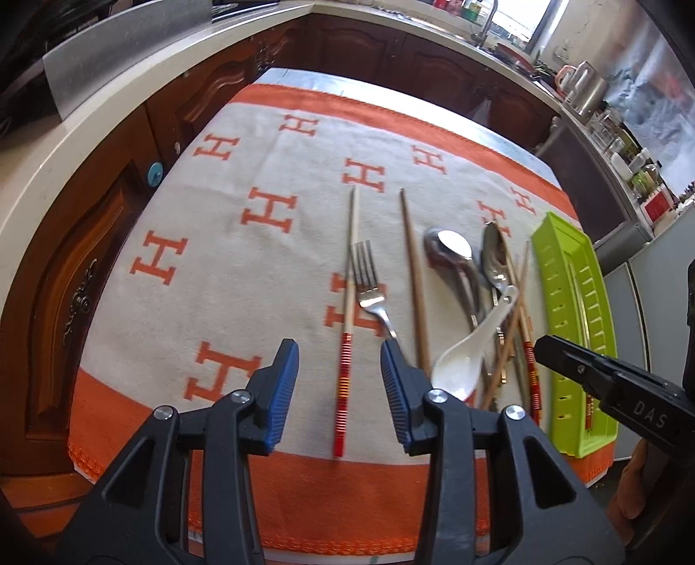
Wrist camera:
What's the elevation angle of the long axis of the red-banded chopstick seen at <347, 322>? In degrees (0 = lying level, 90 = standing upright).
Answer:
1°.
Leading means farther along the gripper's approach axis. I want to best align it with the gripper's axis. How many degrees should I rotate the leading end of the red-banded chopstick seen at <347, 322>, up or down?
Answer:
Turn it 45° down.
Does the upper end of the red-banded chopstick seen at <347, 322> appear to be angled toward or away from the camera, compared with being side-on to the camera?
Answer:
Away.
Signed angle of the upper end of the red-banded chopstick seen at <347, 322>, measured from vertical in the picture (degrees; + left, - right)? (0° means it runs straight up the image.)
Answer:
-4
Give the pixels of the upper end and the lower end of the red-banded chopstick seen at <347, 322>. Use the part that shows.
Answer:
<355, 186> and <337, 457>
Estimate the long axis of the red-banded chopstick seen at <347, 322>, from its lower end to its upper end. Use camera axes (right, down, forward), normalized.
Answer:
[0.06, -0.89, 0.46]
